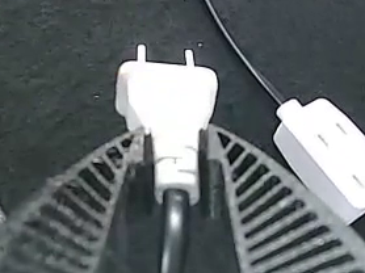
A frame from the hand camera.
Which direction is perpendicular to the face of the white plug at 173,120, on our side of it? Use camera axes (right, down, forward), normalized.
[0.05, -0.51, -0.86]

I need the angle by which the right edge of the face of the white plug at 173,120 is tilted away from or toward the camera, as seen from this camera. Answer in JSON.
{"direction": "away", "degrees": 2}

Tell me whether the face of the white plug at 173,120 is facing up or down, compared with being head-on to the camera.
Up

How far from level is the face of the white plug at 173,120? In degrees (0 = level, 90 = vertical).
12 degrees

